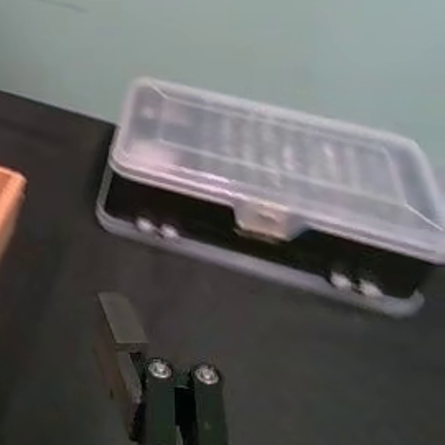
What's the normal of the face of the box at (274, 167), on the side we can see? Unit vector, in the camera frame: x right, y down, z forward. (0.32, -0.69, -0.65)
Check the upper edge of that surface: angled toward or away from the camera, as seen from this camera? away
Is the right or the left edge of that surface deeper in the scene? right
